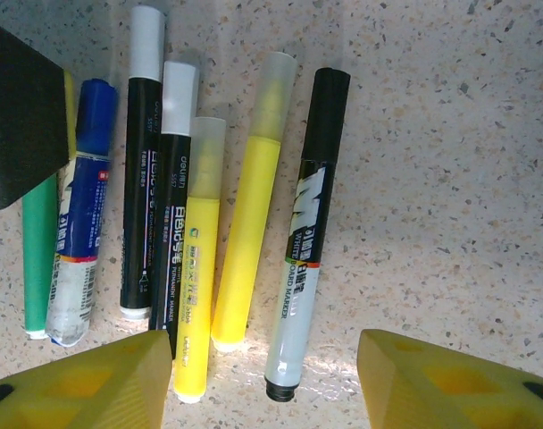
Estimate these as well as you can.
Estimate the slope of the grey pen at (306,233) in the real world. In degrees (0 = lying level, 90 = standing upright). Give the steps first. Ends: upper (333,68); lower (278,401)
Axis, lower to upper (right, down, forward): [0.15, -0.98, -0.08]
Up: [-0.15, 0.08, -0.99]
Result: 1 deg
